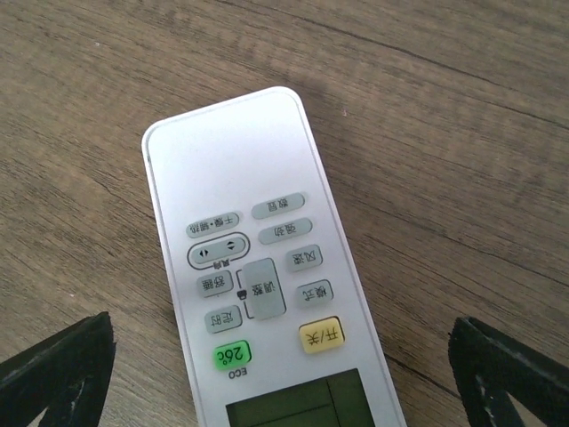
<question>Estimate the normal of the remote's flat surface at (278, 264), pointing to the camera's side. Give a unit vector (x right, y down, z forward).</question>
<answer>(-0.06, -0.20, -0.98)</answer>
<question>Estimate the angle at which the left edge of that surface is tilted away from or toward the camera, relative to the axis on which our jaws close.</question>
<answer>away by 3°</answer>
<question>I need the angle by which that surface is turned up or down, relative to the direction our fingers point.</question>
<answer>up by 36°</answer>
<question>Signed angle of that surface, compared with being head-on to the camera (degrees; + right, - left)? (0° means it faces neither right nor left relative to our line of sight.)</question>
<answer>-5</answer>
